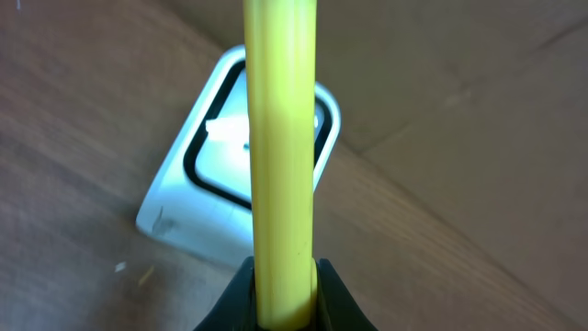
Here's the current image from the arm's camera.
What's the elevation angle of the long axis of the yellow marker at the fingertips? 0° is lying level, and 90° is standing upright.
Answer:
30°.
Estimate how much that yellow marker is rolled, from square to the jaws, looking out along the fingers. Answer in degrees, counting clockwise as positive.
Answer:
0
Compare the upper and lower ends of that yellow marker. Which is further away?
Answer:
Lower.
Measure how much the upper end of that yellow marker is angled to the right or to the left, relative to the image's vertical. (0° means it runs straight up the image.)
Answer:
0°.
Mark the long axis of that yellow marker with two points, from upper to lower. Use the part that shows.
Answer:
[281, 0] and [283, 329]
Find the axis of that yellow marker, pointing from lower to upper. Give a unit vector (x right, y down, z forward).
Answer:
x=0.00, y=-0.98, z=-0.21
